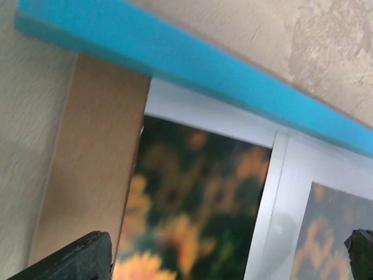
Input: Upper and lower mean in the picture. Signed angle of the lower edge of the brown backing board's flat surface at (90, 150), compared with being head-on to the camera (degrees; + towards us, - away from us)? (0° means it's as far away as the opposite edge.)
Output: -4
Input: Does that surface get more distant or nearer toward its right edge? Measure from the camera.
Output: More distant
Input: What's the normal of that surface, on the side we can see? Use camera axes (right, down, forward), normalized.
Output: x=0.51, y=0.03, z=-0.86
